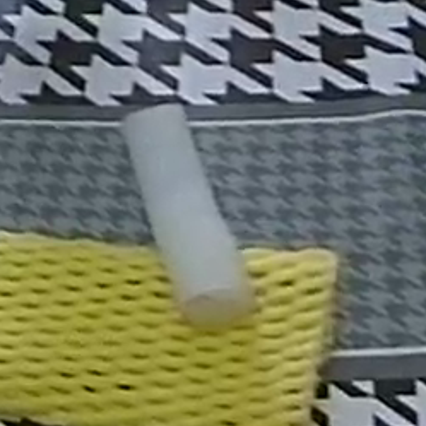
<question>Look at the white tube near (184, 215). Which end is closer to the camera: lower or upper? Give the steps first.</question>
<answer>Ends: lower (223, 325); upper (146, 104)
Axis, upper to lower (right, down, forward): x=0.23, y=0.59, z=-0.77
Result: lower</answer>
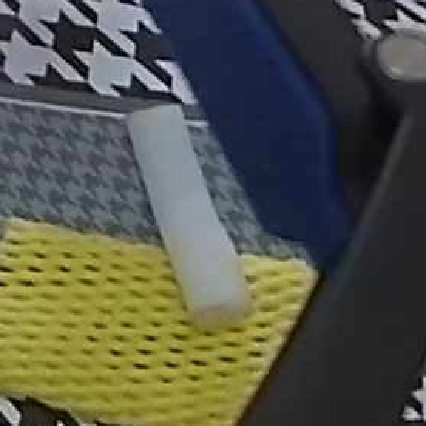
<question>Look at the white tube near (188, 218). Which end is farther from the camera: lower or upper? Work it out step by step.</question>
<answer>Ends: upper (148, 106); lower (225, 328)
Axis, lower to upper (right, down, forward): x=-0.30, y=-0.72, z=0.63
Result: upper</answer>
